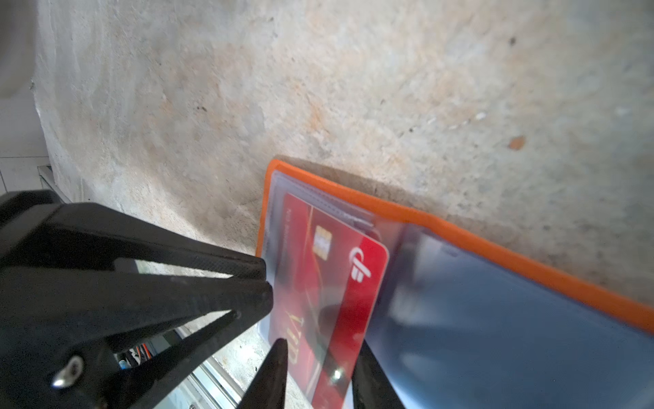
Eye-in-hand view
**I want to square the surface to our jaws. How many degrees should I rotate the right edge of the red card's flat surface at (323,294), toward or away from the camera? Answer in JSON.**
{"turn": "away", "degrees": 43}

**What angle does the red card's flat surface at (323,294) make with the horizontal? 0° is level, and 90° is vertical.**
12 degrees

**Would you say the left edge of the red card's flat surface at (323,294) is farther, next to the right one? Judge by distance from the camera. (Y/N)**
Y

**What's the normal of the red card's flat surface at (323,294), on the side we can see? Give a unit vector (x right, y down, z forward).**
x=-0.64, y=0.07, z=-0.76

